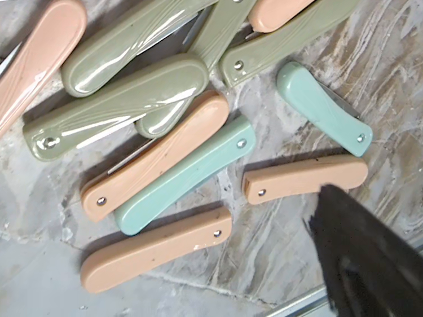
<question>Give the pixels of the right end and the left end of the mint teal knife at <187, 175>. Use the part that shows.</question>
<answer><252, 127> and <118, 226></answer>
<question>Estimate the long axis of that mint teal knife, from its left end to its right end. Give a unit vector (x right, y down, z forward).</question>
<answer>x=0.82, y=-0.55, z=0.12</answer>
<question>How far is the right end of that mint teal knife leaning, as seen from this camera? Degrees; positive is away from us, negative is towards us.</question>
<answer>3</answer>
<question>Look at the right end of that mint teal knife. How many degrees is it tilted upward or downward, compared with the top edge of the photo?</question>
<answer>36° upward</answer>
